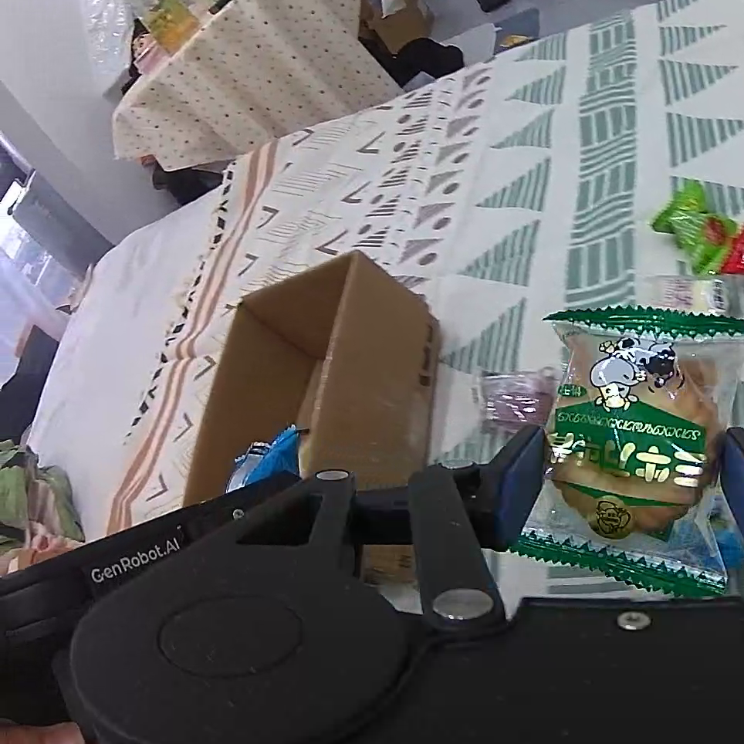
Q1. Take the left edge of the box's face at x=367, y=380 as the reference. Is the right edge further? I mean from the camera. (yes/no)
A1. Yes.

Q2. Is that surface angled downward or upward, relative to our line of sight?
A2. Up.

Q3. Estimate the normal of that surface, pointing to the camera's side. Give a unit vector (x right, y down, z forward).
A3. x=0.67, y=-0.20, z=-0.72

